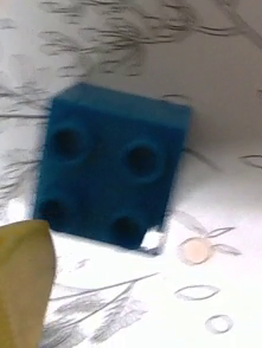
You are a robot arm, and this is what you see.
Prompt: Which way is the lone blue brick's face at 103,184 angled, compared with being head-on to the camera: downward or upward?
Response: Down

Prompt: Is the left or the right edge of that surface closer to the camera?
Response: Right

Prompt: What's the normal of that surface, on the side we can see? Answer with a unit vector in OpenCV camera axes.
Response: (-0.15, 0.37, -0.92)

